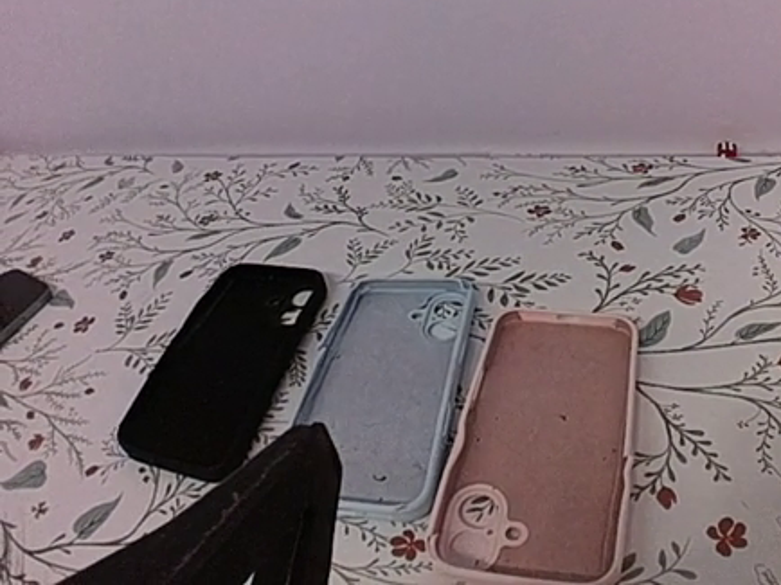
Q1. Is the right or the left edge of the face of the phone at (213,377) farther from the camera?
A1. left

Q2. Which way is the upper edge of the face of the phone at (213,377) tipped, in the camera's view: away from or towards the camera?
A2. away

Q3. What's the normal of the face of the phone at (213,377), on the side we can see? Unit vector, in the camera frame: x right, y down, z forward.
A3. (-0.19, -0.77, -0.61)

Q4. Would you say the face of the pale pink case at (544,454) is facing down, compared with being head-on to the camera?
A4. nope

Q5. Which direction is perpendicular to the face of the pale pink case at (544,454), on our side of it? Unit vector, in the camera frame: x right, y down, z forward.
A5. (-0.18, -0.74, -0.65)

